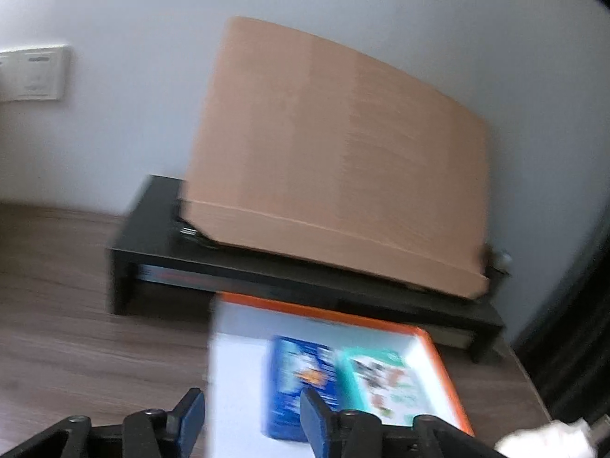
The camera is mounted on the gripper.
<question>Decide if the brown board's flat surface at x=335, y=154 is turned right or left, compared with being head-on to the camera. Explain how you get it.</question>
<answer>Normal (right, down, forward): [0.32, -0.08, -0.94]
Result: Right</answer>
